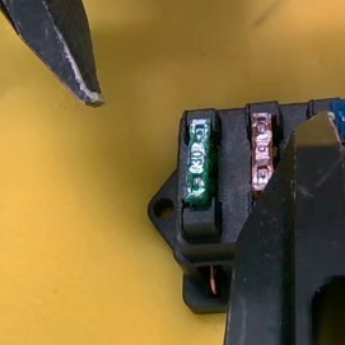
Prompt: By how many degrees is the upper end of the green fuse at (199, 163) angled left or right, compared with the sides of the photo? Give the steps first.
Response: Ends: upper (201, 119); lower (197, 208)
Result: 3° right

